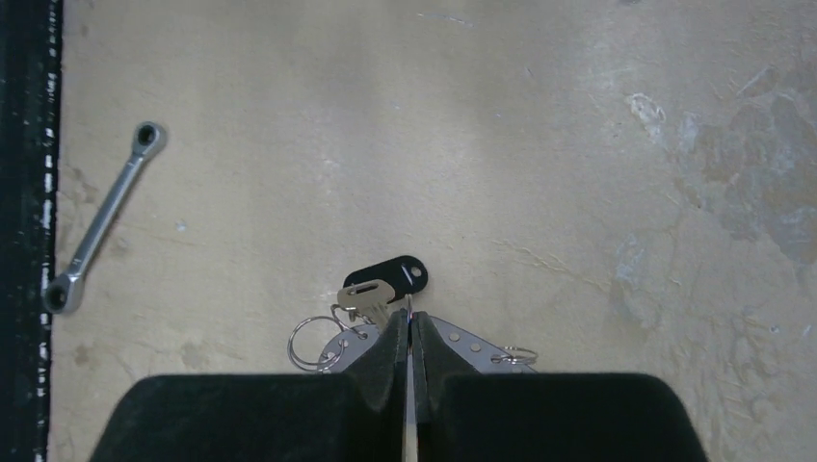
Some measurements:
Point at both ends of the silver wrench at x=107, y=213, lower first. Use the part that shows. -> x=51, y=313 and x=157, y=124
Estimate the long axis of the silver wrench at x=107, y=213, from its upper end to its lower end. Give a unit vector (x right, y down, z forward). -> [-0.50, 0.87, 0.00]
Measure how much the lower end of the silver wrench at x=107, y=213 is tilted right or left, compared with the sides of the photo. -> left by 29 degrees
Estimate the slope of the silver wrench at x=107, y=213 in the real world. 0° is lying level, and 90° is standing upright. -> 1 degree
